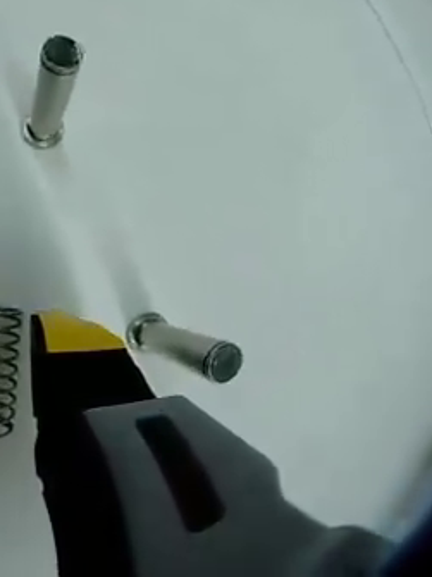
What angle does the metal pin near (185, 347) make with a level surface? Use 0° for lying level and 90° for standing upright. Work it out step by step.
Ends: left (129, 325); right (241, 367)
Axis, right to left (right, down, forward): x=-0.59, y=-0.06, z=0.81
Up: x=0.56, y=0.03, z=-0.83
Result: 87°.
